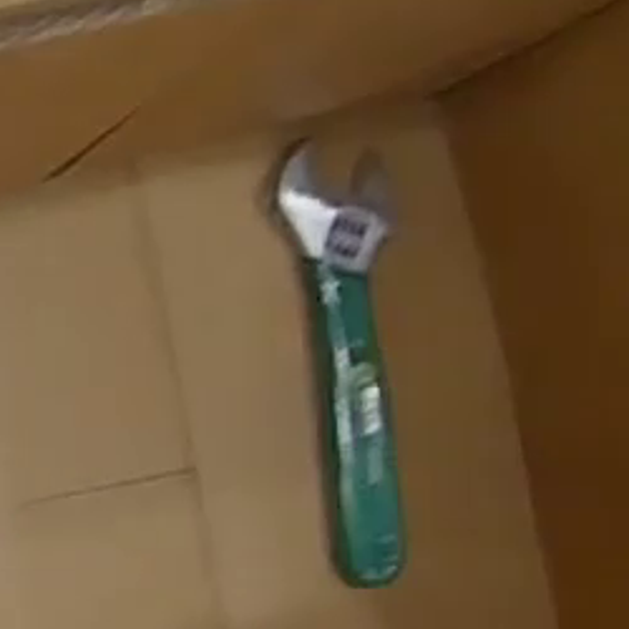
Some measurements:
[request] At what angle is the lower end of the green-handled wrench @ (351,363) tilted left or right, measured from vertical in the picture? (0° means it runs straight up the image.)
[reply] right by 6 deg
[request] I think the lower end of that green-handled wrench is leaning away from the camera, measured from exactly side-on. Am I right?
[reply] no
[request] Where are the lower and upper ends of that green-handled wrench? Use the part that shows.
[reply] (371,585) and (325,139)
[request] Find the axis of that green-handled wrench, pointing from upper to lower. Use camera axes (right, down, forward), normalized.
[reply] [0.12, 0.98, -0.18]
